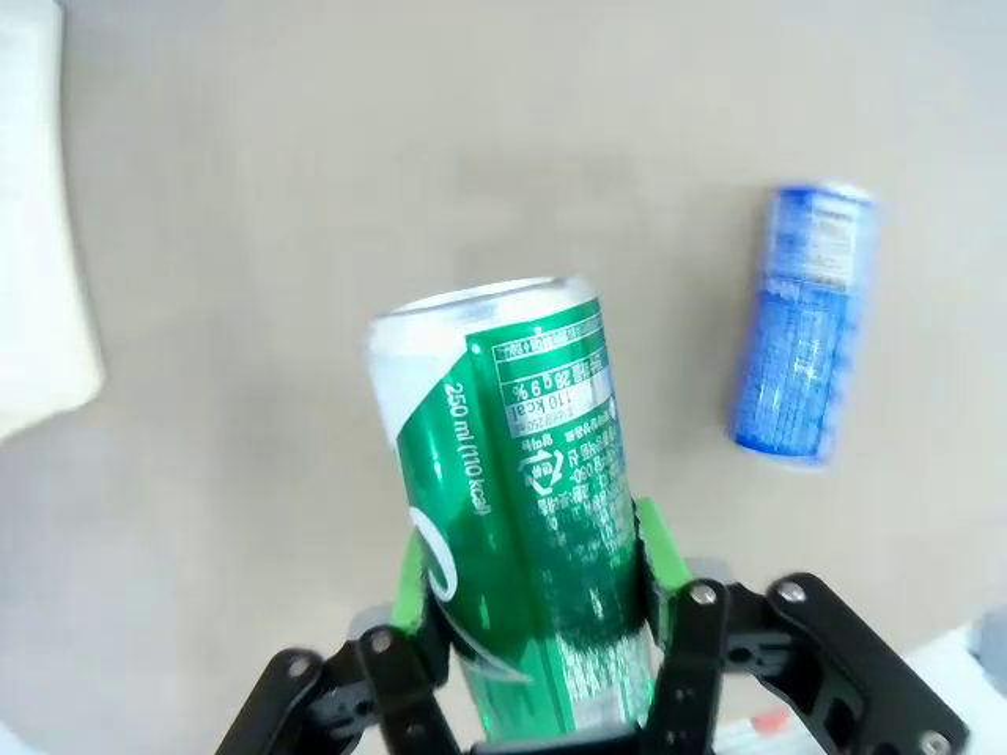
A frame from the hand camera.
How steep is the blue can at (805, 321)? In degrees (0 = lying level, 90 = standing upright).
1°
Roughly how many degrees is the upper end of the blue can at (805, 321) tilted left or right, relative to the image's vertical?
10° right
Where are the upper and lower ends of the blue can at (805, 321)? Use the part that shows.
(825, 181) and (775, 457)
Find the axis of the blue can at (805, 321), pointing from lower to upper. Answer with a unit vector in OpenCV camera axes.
x=0.10, y=-0.96, z=-0.24
